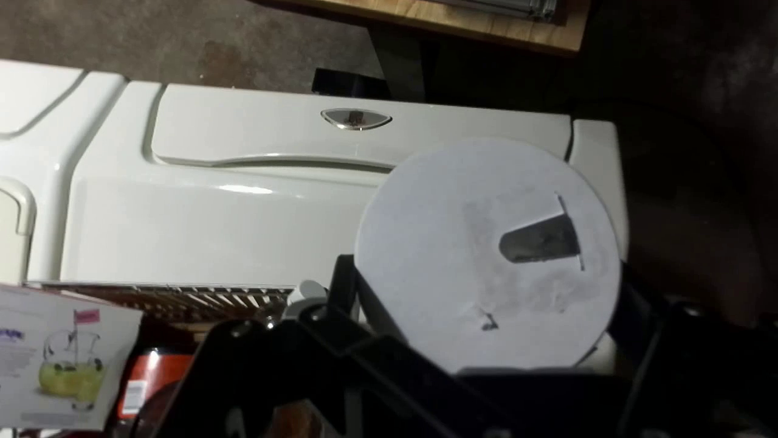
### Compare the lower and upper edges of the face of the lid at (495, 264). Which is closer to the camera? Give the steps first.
Normal (right, down, forward): [-0.14, -0.25, -0.96]
Result: Lower.

